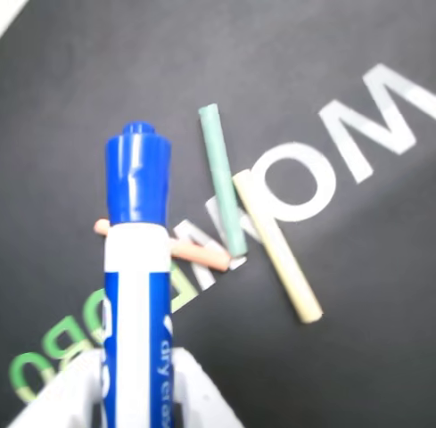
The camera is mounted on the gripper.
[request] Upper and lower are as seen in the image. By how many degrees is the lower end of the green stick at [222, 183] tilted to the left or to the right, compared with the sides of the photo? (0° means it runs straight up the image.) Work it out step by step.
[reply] Ends: lower [237, 258]; upper [207, 105]
Result: 11° right
